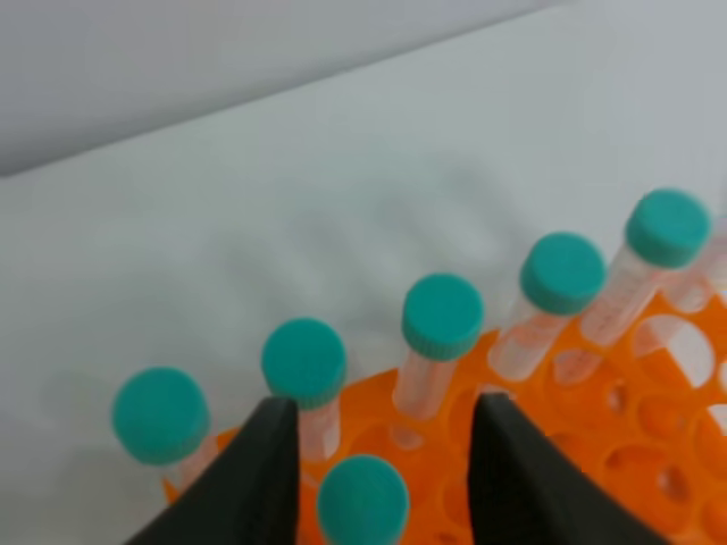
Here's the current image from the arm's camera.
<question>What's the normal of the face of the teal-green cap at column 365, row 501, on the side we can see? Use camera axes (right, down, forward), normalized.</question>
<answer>[0.01, -0.62, -0.78]</answer>
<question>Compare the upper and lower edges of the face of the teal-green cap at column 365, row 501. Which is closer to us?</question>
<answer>The lower edge.</answer>
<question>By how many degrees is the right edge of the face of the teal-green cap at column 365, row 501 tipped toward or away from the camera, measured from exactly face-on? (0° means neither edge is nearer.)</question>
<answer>Away from the camera by 1 deg.</answer>
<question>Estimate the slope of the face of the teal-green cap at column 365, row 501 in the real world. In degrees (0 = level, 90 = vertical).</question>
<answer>10 deg.</answer>
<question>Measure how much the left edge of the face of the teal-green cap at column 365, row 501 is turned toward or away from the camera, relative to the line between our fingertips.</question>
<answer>Toward the camera by 1 deg.</answer>
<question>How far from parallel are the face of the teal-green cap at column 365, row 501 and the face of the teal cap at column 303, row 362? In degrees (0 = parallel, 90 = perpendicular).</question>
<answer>5 deg.</answer>
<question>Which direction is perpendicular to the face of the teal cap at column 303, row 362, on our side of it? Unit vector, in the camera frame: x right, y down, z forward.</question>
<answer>[-0.07, -0.61, -0.79]</answer>
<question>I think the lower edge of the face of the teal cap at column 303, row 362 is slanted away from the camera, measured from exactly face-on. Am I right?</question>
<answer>No.</answer>
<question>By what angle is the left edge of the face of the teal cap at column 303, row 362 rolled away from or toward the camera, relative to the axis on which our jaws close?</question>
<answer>Away from the camera by 3 deg.</answer>
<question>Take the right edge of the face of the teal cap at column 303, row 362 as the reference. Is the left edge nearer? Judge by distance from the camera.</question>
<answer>No.</answer>
